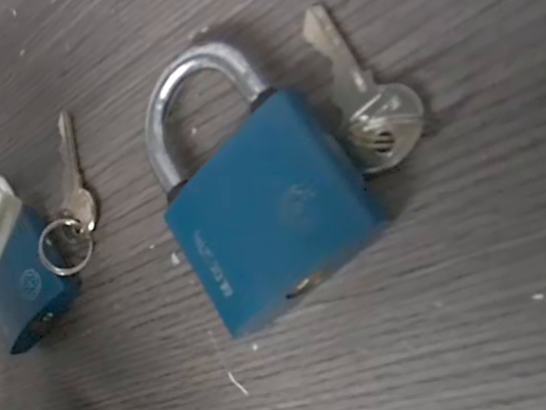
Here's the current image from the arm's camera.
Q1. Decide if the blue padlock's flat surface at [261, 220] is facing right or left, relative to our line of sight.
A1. Left.

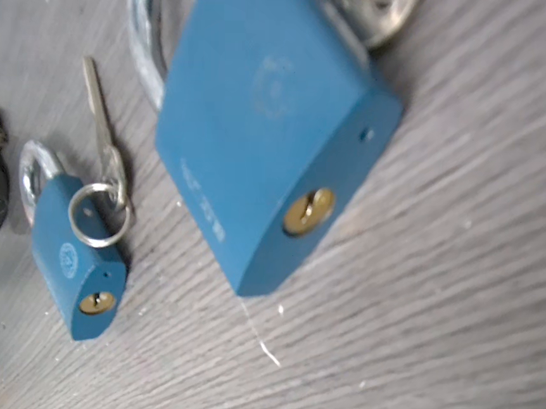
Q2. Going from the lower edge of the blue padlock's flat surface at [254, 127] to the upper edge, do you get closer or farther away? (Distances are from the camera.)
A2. Farther away.

